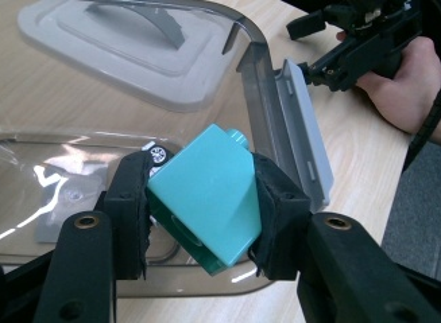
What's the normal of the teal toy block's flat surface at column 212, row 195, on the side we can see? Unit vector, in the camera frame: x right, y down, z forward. (0.21, -0.48, -0.85)
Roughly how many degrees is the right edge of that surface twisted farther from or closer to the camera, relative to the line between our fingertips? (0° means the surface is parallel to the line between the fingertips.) farther by 3 degrees
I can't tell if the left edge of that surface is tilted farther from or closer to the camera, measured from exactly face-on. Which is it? closer
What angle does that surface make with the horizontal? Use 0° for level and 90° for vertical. 3 degrees
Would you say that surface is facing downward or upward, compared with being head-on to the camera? up
